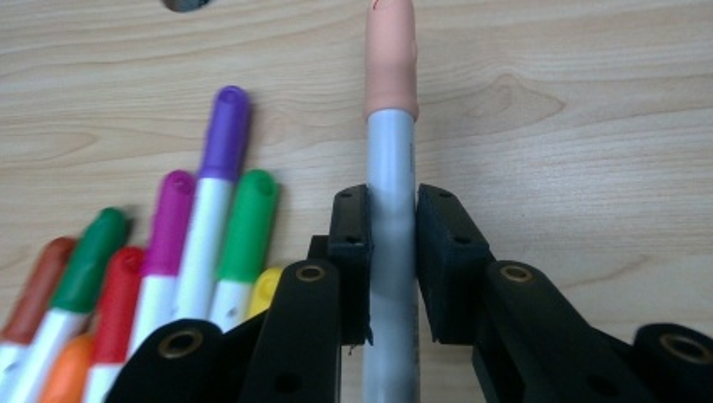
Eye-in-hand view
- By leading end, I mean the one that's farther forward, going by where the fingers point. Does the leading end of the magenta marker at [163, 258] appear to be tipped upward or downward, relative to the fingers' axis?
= up
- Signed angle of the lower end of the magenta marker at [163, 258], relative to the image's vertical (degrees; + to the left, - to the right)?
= 13
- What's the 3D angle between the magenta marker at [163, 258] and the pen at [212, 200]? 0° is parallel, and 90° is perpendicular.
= 1°
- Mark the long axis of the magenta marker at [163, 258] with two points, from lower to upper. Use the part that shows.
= [142, 353] and [183, 171]
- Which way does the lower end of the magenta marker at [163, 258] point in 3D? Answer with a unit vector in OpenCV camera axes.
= (-0.09, 0.96, -0.27)
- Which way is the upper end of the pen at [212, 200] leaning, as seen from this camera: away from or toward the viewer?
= away
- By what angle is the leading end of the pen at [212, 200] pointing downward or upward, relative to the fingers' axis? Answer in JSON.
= {"direction": "up", "degrees": 57}
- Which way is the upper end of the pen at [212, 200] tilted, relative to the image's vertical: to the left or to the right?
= right
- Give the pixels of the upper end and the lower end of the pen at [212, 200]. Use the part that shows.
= [238, 88] and [186, 319]
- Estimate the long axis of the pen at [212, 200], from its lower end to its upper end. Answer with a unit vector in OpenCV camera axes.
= (0.11, -0.96, 0.27)
